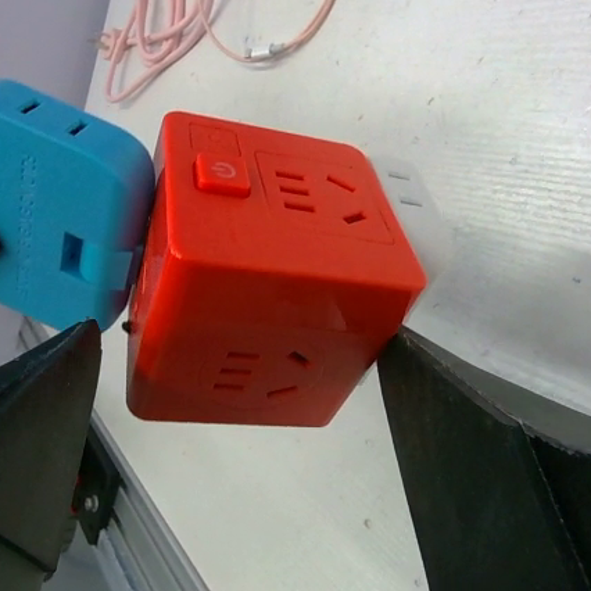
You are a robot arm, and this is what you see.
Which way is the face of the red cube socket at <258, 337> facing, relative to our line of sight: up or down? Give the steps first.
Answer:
Normal (right, down, forward): [0.18, 0.71, -0.68]
Result: Down.
